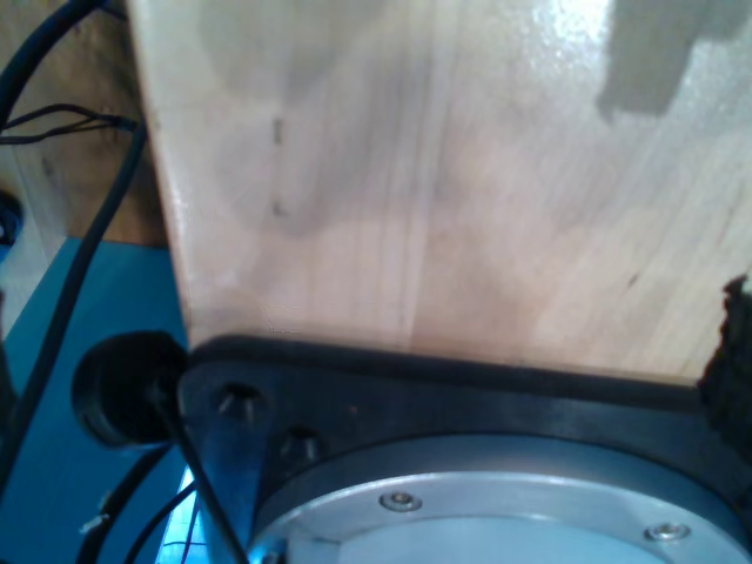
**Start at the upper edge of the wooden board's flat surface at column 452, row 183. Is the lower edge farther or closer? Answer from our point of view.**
Farther.

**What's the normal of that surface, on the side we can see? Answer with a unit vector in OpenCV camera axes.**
x=-0.08, y=0.68, z=-0.73

